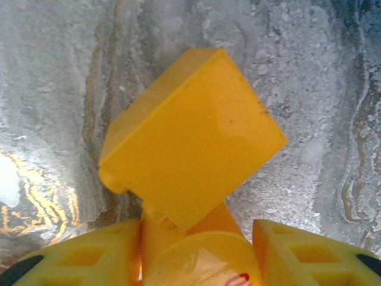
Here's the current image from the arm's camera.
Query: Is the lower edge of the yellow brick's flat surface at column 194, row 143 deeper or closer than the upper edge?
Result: deeper
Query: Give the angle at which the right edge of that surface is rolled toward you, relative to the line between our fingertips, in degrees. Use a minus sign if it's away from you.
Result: -13
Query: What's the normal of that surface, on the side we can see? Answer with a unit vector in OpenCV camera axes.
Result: [0.20, 0.33, -0.92]
